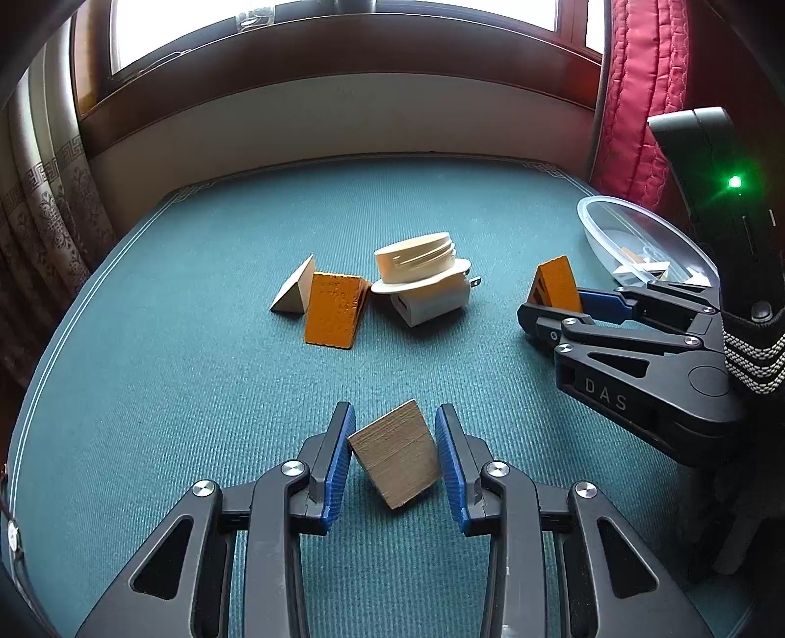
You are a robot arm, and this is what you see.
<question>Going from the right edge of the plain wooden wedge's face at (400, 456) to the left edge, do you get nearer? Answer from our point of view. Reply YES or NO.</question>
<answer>YES</answer>
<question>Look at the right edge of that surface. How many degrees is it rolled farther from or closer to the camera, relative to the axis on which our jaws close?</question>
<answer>farther by 18°</answer>
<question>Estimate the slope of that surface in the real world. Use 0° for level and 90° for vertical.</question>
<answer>41°</answer>
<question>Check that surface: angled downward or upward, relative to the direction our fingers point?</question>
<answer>up</answer>
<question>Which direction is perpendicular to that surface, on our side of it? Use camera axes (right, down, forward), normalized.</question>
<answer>x=0.32, y=-0.11, z=-0.94</answer>
